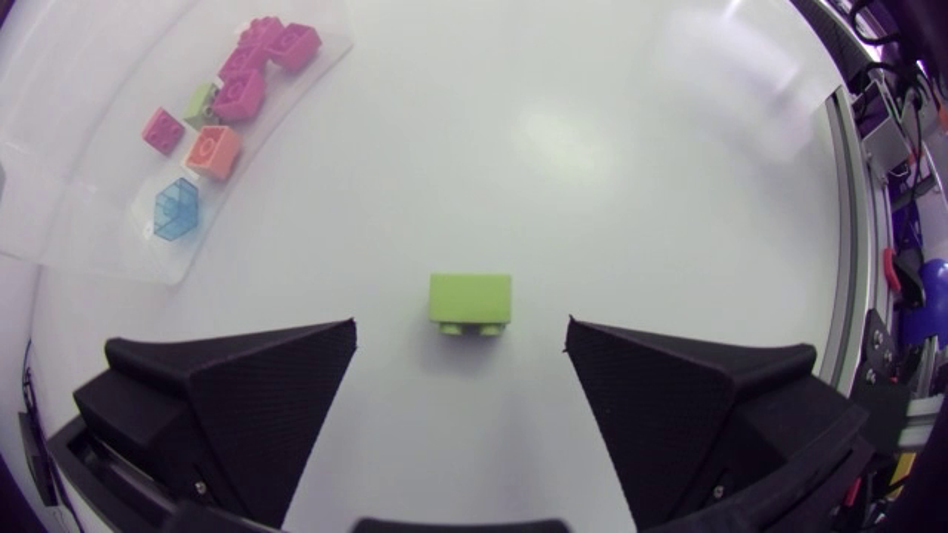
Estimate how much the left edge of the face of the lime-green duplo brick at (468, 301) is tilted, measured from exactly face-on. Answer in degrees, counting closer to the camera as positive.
-1
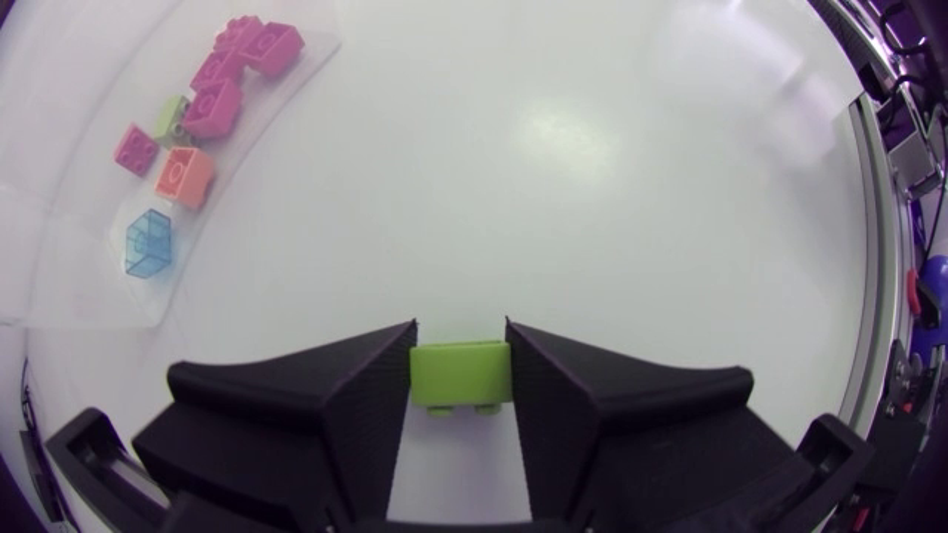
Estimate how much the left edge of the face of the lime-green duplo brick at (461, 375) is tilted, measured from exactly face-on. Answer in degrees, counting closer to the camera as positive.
-3
